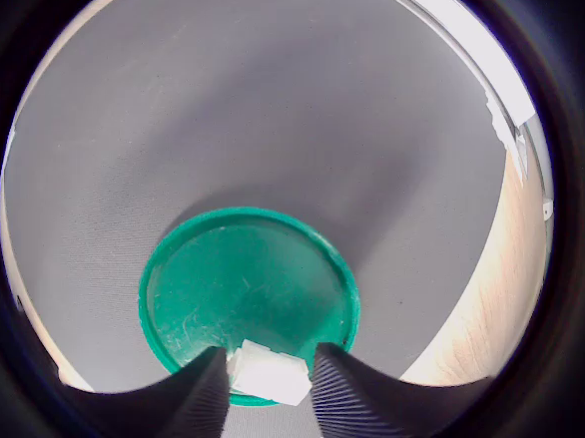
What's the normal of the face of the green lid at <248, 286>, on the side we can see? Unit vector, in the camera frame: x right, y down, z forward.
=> x=0.19, y=-0.06, z=-0.98
